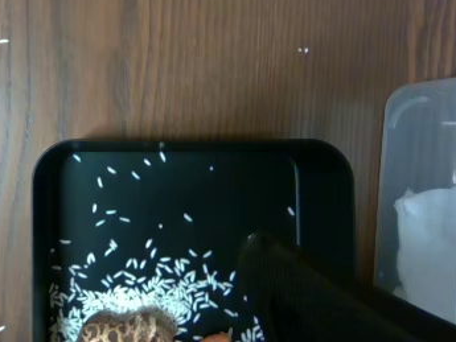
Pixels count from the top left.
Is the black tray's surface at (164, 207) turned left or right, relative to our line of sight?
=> right
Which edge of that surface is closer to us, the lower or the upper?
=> upper
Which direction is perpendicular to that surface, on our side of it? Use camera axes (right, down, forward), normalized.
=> (0.37, 0.10, -0.92)
